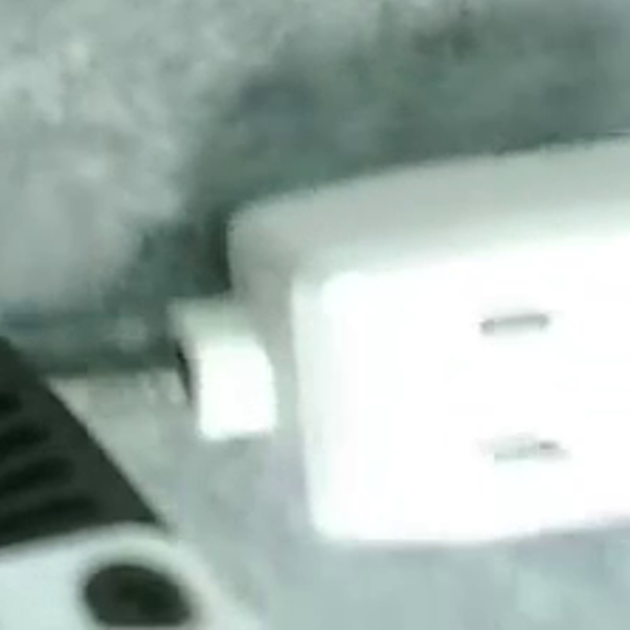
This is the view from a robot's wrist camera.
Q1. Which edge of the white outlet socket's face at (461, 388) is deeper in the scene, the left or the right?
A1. right

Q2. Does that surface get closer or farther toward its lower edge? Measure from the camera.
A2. farther

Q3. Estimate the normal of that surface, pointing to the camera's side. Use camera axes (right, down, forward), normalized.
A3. (0.39, 0.37, -0.84)

